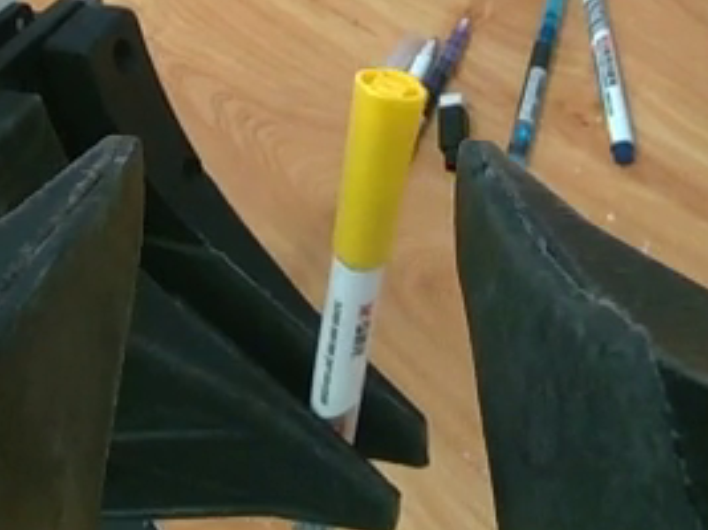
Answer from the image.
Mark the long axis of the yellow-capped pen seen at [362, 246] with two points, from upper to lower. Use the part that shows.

[395, 69] and [326, 434]

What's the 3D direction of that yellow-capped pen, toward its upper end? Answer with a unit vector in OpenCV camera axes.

(0.14, -0.70, -0.70)

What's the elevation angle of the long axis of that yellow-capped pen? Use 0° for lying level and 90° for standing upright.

54°

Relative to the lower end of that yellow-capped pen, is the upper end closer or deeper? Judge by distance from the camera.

closer

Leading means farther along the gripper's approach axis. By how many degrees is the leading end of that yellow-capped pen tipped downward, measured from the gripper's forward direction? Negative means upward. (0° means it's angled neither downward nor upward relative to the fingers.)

-72

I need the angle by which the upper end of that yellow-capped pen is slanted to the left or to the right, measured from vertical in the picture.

right by 11°

